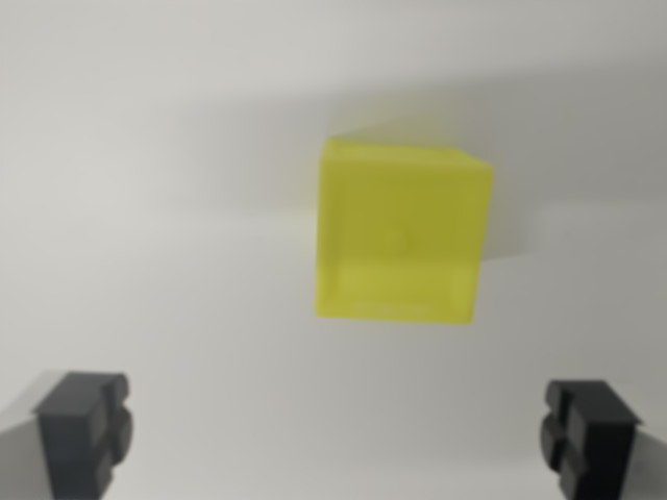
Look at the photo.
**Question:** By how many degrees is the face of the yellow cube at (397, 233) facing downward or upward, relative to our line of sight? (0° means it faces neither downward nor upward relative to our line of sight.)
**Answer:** downward by 14°

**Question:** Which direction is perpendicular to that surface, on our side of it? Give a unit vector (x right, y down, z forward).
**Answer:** [0.03, 0.27, -0.96]

